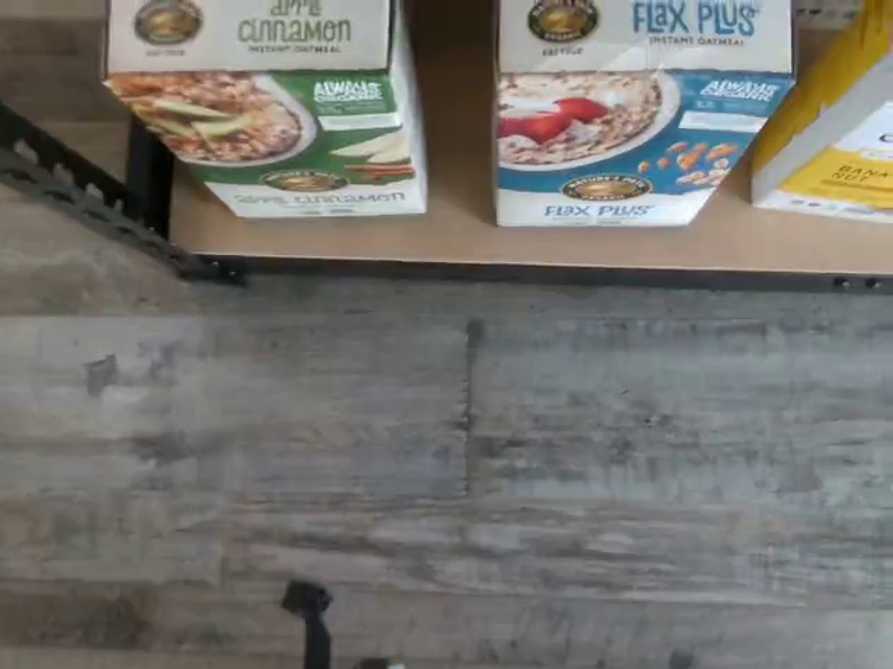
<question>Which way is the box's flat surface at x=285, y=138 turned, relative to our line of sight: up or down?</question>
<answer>down</answer>
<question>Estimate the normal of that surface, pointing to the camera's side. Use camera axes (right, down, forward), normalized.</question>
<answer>x=0.01, y=0.99, z=-0.17</answer>
